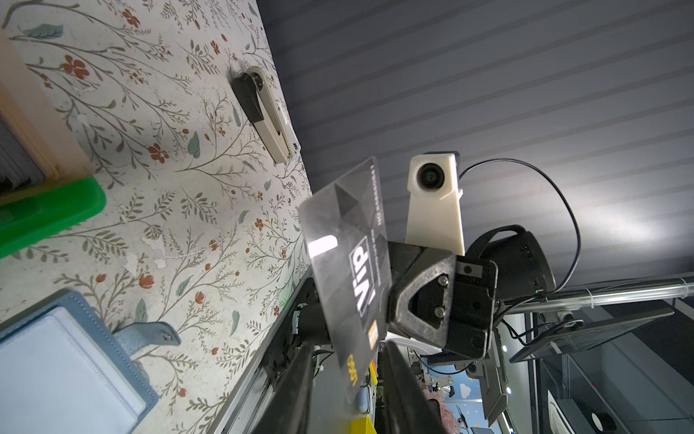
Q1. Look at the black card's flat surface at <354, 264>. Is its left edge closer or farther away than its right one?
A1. Closer.

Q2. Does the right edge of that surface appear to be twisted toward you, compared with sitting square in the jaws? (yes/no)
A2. No.

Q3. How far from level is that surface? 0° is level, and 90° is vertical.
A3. 23 degrees.

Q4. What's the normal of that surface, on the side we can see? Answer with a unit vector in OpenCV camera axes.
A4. [0.85, 0.06, -0.52]

